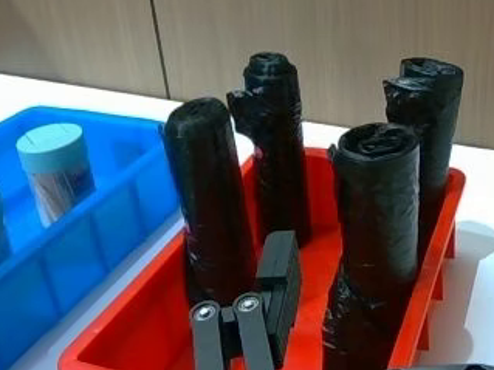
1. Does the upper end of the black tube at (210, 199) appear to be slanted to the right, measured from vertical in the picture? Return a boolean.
false
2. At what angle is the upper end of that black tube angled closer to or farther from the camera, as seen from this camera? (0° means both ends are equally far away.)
31° closer
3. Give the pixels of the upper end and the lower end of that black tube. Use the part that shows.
(193, 100) and (228, 304)
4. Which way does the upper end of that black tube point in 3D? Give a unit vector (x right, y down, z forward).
[-0.14, -0.86, -0.49]
